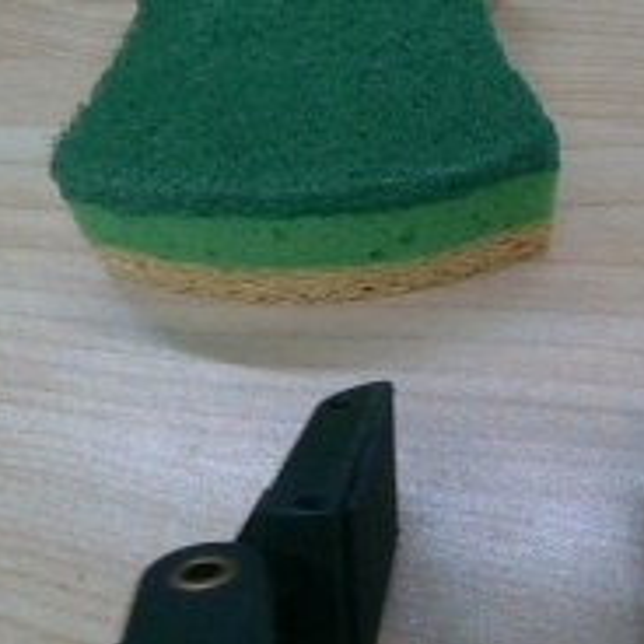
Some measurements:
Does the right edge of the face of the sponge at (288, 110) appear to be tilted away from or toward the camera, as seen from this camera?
Toward
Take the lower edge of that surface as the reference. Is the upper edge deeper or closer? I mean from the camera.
Deeper
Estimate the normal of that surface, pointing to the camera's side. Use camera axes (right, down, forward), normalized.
[-0.15, -0.52, -0.84]
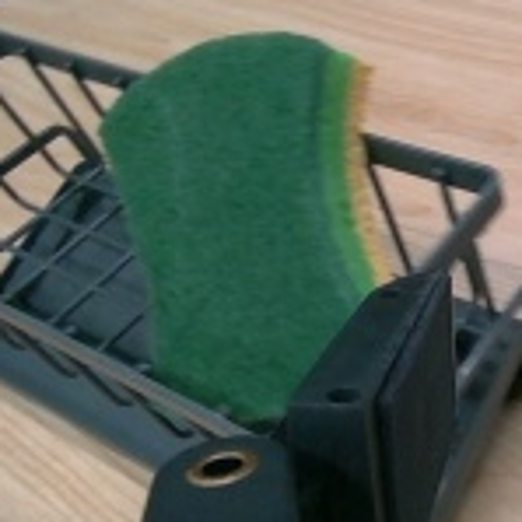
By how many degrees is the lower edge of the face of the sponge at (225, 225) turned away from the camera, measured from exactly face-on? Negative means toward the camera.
-7
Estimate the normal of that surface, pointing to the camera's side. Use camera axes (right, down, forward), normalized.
[-0.63, -0.05, -0.77]
